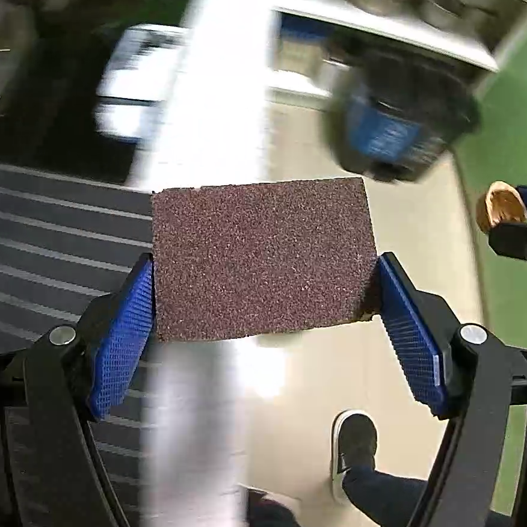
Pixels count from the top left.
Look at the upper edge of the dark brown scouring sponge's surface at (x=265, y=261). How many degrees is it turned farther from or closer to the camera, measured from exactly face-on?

Farther from the camera by 7 degrees.

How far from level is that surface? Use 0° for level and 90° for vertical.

13 degrees.

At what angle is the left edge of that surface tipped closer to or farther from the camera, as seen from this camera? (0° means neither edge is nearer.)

Closer to the camera by 4 degrees.

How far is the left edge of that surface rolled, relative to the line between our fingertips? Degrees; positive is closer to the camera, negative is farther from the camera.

4

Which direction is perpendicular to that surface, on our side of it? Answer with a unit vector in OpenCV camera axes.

(0.07, -0.12, -0.99)

